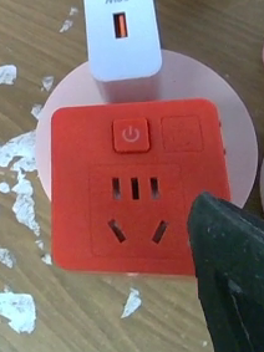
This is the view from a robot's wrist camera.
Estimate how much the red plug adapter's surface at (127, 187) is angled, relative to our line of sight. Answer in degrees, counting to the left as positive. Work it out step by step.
Normal (right, down, forward): [-0.07, -0.20, -0.98]
Result: 4
